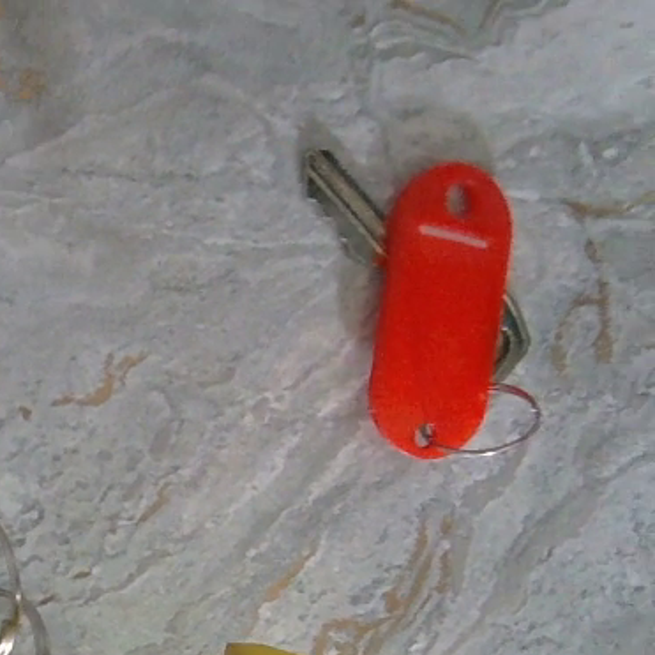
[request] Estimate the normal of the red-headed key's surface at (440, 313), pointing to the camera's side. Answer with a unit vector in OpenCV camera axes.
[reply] x=0.46, y=-0.08, z=-0.88
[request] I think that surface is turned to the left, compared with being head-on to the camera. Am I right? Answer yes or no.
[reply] no
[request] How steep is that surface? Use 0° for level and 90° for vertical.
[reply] 6°
